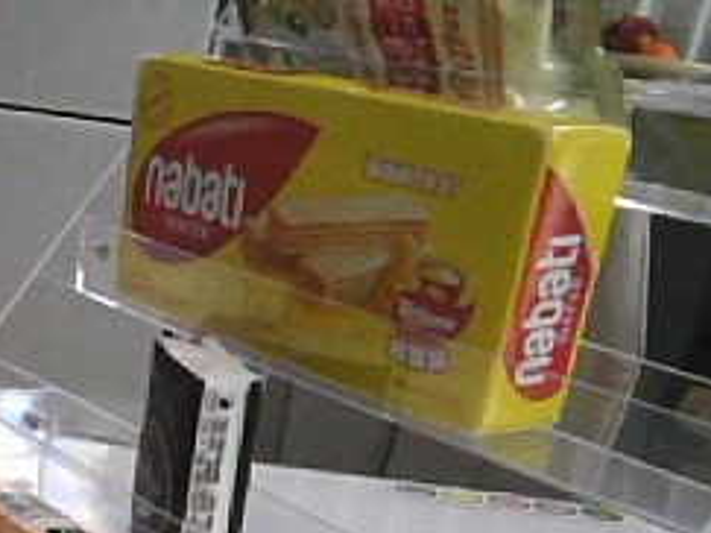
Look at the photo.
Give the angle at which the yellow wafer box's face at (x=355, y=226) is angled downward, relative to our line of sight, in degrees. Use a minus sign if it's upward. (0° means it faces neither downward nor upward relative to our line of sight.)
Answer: 0
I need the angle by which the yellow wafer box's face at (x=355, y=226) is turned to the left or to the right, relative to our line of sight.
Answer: 44° left
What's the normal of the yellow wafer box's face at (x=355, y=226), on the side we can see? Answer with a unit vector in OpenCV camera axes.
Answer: (-0.70, 0.02, -0.71)
